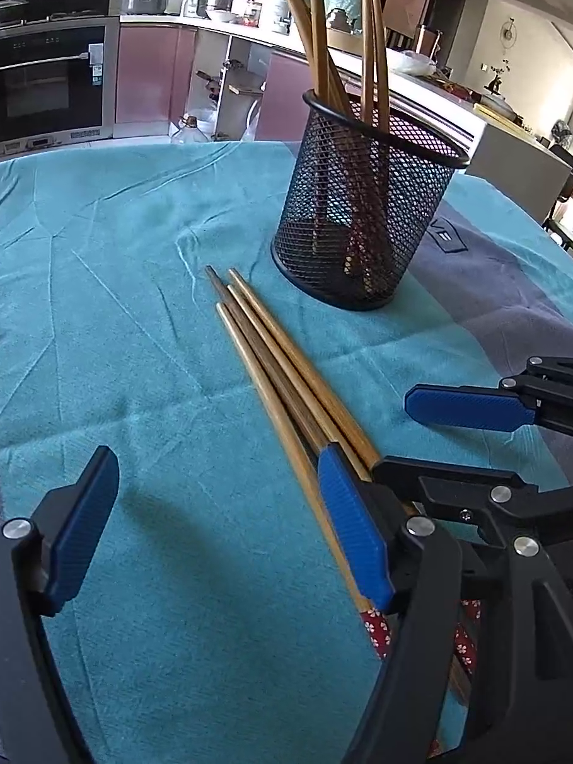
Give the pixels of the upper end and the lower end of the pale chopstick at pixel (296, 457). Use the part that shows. (222, 300) and (364, 613)
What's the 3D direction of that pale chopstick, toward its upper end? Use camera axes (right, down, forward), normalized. x=-0.41, y=-0.81, z=0.43
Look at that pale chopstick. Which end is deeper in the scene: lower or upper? Upper
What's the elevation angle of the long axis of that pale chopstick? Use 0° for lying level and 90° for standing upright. 0°
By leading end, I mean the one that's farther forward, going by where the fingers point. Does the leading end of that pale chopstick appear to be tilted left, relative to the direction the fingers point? Yes
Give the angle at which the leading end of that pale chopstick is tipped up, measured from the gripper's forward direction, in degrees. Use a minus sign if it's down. 38
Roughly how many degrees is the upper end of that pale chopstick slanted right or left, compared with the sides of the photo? Left by 24°
